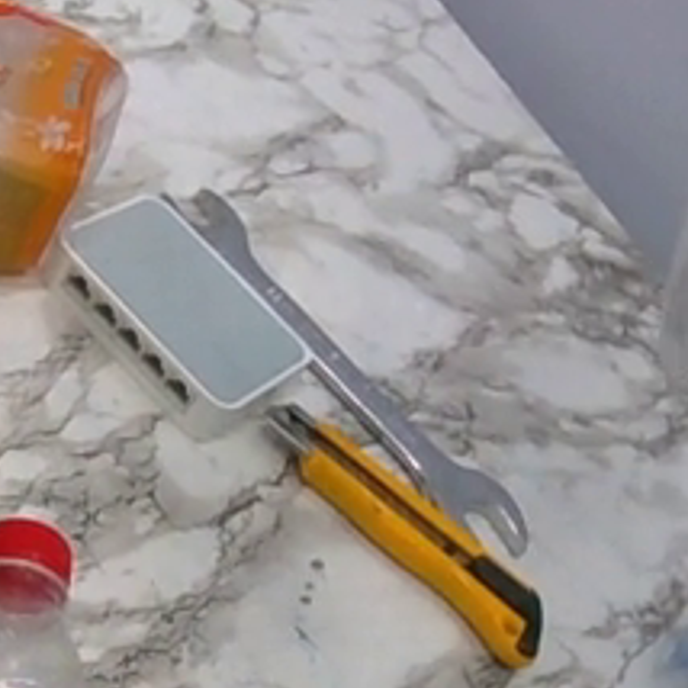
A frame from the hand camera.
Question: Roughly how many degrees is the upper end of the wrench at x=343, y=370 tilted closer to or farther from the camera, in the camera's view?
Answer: farther from the camera by 10°

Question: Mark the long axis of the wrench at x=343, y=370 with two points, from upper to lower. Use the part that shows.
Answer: x=173, y=186 and x=515, y=557

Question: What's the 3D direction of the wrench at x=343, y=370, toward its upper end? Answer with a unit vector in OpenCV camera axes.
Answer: x=-0.67, y=-0.72, z=0.18

